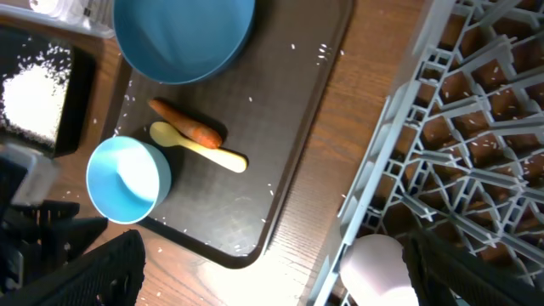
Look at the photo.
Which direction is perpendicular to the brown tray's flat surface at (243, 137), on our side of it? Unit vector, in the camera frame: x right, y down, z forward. x=-0.23, y=0.03, z=-0.97
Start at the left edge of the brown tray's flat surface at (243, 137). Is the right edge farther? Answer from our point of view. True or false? False
